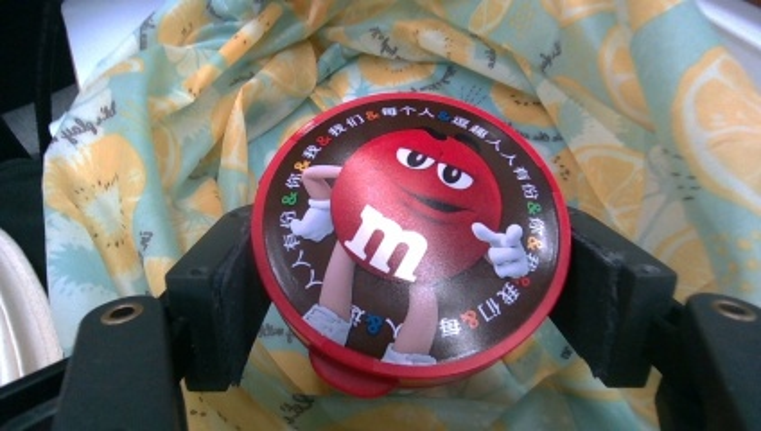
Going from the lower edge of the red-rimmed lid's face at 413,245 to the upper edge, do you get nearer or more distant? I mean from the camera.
more distant
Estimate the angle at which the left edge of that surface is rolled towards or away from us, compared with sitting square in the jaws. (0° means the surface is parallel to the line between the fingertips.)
1° towards
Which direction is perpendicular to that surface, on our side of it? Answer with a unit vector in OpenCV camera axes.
(0.03, -0.42, -0.91)
